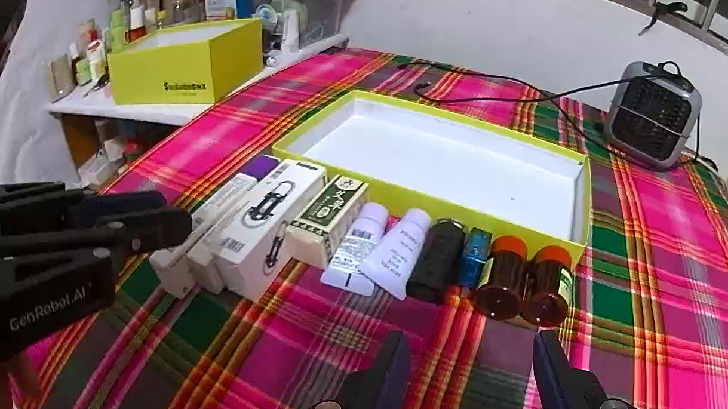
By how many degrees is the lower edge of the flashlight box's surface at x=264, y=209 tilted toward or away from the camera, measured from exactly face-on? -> 50 degrees toward
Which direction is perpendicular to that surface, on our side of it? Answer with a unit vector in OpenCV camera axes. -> (-0.03, -0.76, -0.65)
